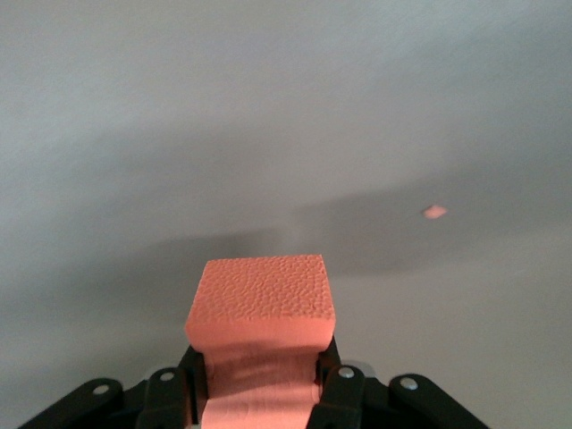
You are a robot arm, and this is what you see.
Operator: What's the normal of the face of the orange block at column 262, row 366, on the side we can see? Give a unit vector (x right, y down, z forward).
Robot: x=0.01, y=0.20, z=-0.98
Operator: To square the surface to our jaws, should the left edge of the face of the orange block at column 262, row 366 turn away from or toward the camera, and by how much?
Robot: 0 degrees
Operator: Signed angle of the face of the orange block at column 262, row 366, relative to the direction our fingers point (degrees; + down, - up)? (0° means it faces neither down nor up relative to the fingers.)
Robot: 5
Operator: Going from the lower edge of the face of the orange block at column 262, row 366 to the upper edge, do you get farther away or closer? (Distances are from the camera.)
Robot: Closer
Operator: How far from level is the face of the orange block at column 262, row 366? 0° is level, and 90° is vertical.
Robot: 8 degrees
